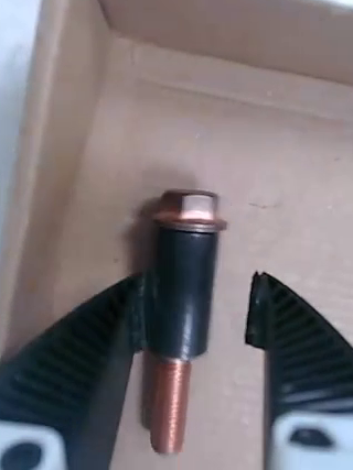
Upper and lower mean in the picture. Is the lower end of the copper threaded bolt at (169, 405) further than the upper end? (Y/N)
Y
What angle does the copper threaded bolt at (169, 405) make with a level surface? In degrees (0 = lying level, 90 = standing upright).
21 deg.
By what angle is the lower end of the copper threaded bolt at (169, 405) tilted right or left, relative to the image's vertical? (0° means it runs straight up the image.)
Left by 5 deg.
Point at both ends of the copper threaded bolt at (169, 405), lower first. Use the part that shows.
(165, 454) and (173, 360)
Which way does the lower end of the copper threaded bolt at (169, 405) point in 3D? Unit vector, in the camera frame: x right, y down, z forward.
[-0.07, 0.89, 0.45]
